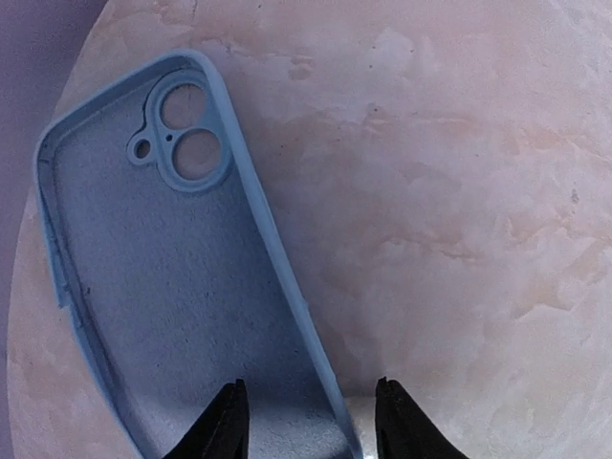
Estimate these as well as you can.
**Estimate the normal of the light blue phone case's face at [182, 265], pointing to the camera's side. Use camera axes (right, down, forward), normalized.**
x=-0.03, y=0.01, z=-1.00

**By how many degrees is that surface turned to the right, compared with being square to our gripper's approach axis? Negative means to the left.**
-1

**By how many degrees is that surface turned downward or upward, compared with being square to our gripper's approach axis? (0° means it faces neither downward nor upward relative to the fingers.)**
up by 26 deg

